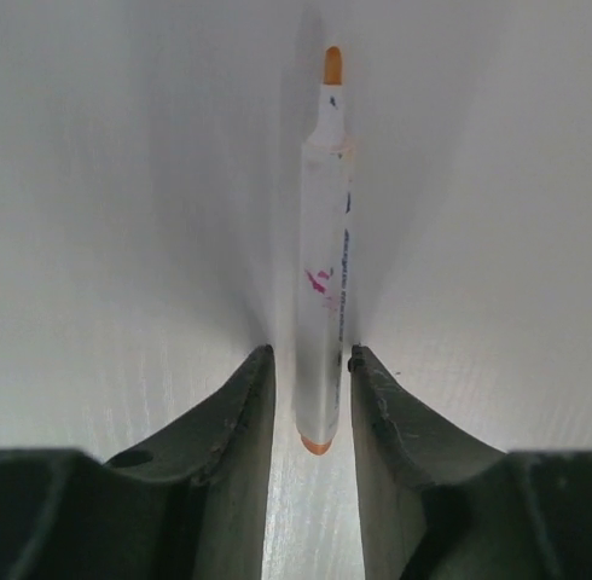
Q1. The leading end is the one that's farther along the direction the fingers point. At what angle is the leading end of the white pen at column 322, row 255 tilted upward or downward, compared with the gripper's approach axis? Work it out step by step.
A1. Ends: upper column 330, row 46; lower column 313, row 454
Axis, lower to upper (right, down, forward): [0.02, -0.90, -0.44]
Fingers: [0.02, -0.77, 0.64]
Result: up by 66 deg

